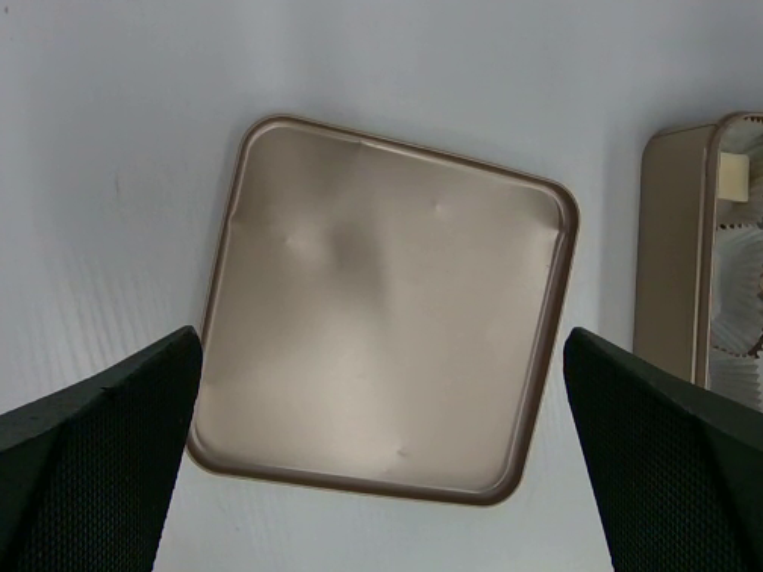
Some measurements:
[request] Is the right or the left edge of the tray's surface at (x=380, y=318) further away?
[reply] right
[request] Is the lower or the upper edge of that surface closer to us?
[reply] upper
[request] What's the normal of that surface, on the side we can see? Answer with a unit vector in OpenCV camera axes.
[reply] x=0.18, y=0.11, z=-0.98
